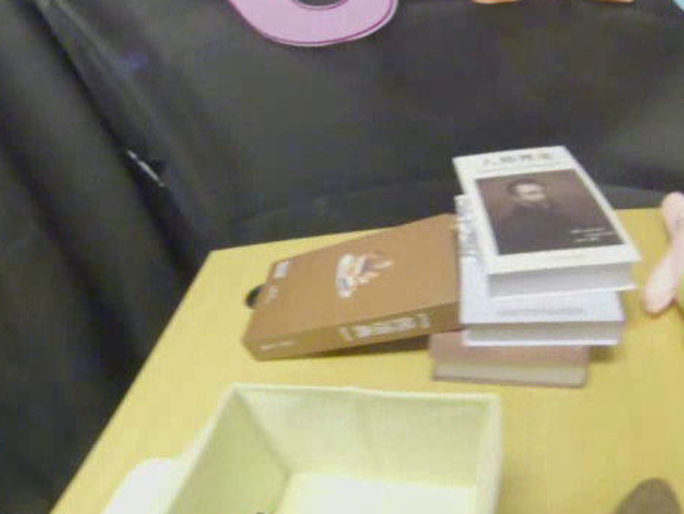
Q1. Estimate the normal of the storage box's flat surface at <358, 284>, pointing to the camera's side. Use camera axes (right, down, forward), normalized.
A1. (-0.43, -0.76, -0.49)

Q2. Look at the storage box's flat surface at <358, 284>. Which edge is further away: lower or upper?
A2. The upper edge.

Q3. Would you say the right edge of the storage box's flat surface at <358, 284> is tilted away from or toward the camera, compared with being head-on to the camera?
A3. Toward the camera.

